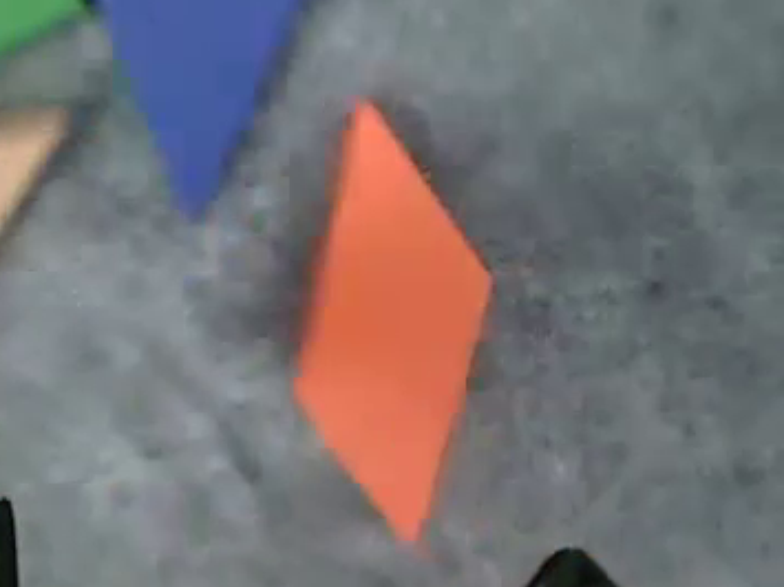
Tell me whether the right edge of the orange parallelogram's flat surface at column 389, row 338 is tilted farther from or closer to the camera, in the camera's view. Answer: Farther from the camera.
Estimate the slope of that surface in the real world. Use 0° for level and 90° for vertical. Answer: 3 degrees.
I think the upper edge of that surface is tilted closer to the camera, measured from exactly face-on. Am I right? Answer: Yep.
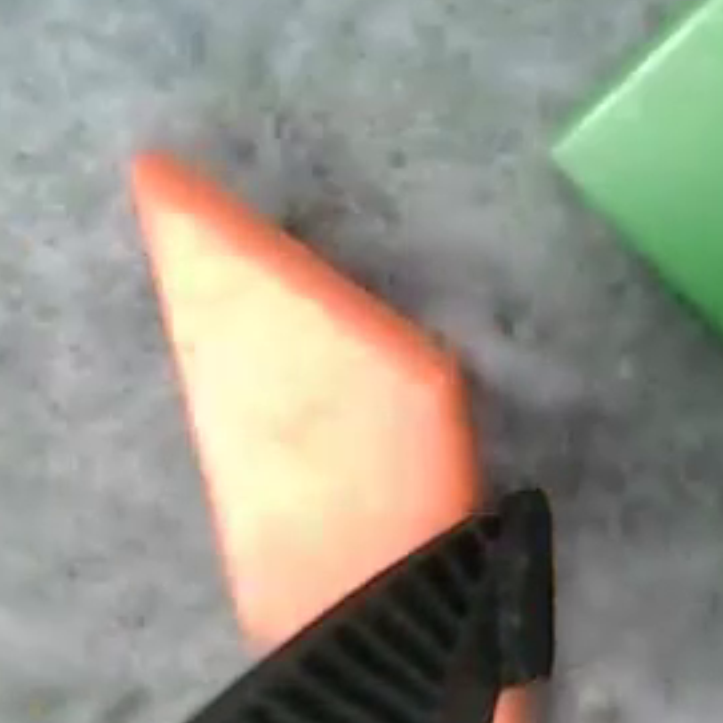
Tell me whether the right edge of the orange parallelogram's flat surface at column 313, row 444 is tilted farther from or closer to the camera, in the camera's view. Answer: Closer to the camera.
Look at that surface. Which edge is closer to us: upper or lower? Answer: The upper edge.
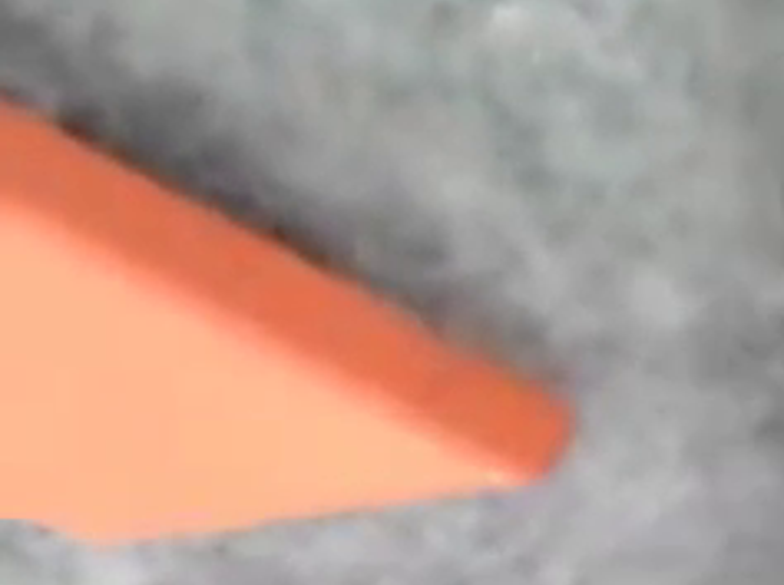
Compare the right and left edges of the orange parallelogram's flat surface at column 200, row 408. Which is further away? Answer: The left edge.
